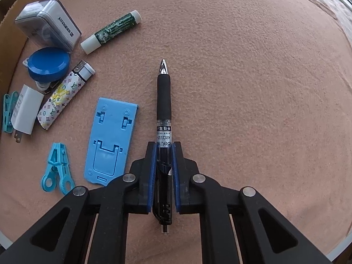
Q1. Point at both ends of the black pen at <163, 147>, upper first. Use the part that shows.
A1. <163, 59> and <164, 233>

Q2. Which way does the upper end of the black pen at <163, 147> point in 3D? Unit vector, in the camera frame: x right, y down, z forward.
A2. [-0.03, -0.97, 0.26]

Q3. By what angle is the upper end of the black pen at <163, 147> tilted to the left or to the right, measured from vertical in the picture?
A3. 0°

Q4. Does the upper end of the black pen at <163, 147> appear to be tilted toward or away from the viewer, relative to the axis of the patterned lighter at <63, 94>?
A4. away from the viewer

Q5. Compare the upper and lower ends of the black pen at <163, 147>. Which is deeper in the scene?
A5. the upper end

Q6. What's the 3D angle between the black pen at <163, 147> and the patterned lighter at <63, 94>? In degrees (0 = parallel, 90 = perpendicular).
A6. 42°

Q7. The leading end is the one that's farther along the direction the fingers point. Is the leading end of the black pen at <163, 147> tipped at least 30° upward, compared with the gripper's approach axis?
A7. yes

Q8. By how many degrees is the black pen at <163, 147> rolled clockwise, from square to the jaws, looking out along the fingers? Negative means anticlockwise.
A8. 0

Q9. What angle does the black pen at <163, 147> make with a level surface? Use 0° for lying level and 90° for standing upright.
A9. 10°

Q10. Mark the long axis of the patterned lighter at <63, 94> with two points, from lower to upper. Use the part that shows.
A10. <40, 125> and <89, 64>

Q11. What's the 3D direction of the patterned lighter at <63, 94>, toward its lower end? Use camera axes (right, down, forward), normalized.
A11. [-0.64, 0.77, -0.08]

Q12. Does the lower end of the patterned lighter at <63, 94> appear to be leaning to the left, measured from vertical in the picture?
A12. yes

